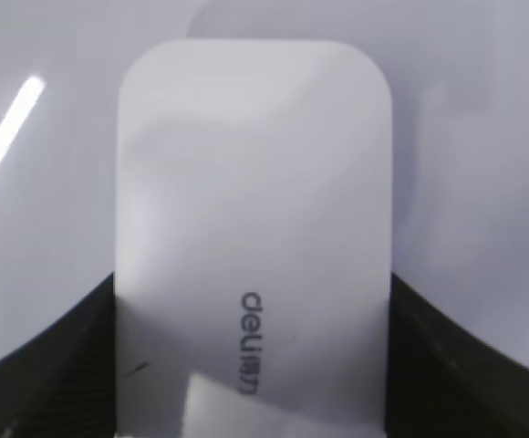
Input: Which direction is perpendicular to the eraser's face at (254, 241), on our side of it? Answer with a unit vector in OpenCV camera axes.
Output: [0.03, 0.07, -1.00]
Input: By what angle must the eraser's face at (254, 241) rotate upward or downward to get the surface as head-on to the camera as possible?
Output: Turn it 7 degrees up
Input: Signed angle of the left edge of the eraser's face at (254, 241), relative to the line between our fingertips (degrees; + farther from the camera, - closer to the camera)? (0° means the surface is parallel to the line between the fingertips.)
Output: 1
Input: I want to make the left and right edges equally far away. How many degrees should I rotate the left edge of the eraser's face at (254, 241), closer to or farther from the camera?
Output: 0 degrees
